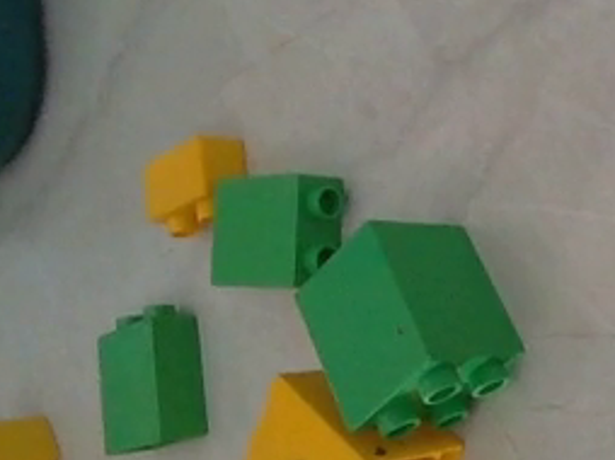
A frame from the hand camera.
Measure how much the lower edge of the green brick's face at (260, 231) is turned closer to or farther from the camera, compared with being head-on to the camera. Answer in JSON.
{"direction": "closer", "degrees": 4}
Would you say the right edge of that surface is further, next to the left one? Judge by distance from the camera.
Nope.
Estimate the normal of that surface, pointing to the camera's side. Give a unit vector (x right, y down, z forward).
(-0.79, -0.04, -0.61)
